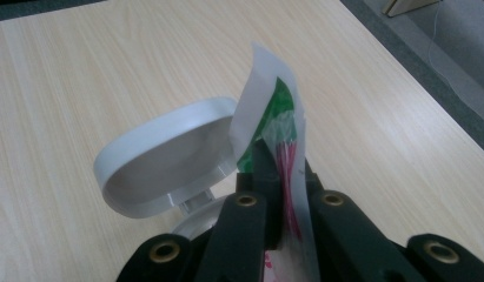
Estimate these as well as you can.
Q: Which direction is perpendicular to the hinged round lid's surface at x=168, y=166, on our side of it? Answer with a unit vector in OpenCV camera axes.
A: [0.55, 0.78, -0.31]
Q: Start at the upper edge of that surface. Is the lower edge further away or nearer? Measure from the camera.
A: Further away.
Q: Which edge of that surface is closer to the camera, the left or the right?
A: The left edge.
